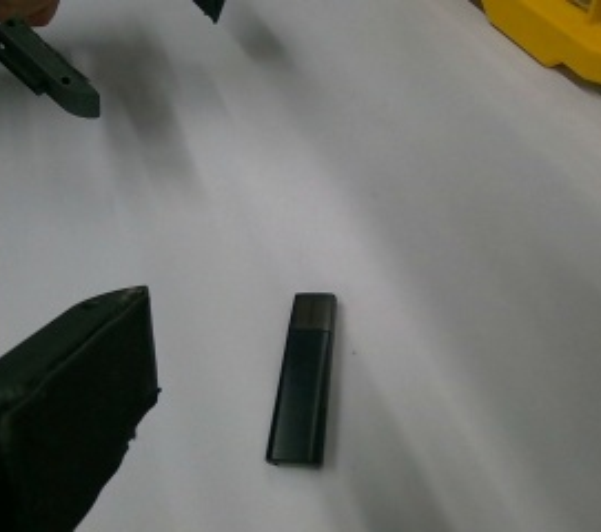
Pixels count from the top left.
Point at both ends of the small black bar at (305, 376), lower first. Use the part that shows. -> (291, 466) and (317, 292)
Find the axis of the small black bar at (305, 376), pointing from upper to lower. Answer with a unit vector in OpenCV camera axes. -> x=-0.15, y=0.83, z=-0.54
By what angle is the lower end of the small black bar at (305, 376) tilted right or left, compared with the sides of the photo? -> left by 8°
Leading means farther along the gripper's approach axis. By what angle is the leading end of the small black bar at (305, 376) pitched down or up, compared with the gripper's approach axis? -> up by 39°
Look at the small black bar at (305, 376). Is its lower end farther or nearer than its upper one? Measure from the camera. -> nearer
